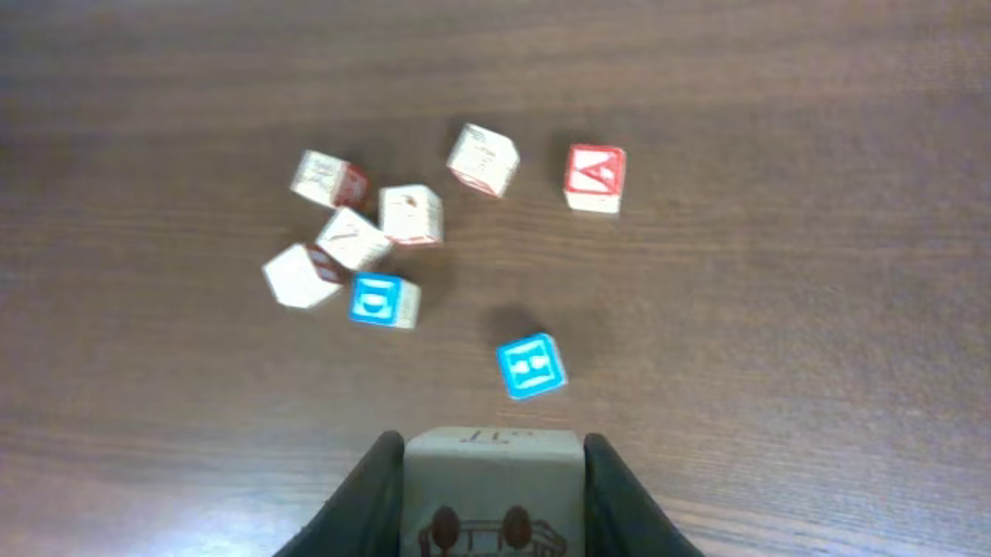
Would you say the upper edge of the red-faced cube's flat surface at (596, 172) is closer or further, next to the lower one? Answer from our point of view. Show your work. Normal (right, down, forward): (-0.21, -0.12, -0.97)
Result: further
